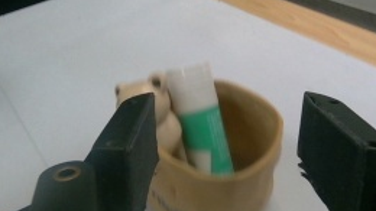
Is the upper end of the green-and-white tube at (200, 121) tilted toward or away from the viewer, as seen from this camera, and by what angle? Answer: 14° toward the viewer
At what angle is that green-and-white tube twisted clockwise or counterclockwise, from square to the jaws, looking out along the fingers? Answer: 16° counterclockwise
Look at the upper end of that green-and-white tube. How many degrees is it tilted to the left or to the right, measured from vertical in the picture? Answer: 16° to the left
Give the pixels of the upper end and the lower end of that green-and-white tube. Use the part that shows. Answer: (184, 66) and (217, 178)
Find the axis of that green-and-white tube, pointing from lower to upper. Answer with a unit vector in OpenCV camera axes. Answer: (-0.28, -0.94, -0.17)
